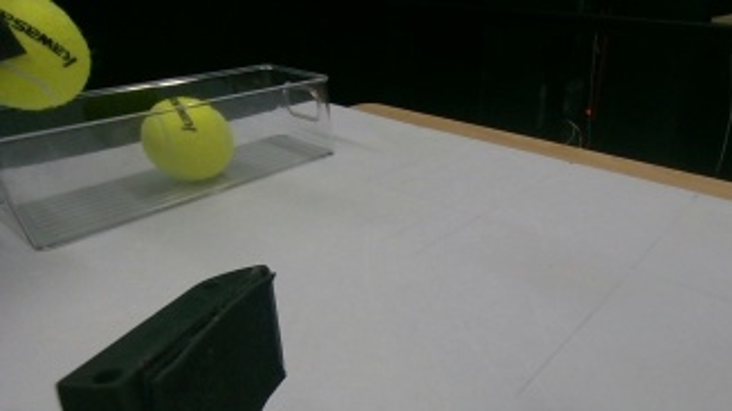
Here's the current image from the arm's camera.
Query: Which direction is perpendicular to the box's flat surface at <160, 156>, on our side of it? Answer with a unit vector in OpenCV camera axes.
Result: (0.68, 0.25, -0.69)
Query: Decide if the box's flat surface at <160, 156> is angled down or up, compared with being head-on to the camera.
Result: Down.
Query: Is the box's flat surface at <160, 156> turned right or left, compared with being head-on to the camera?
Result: Right.
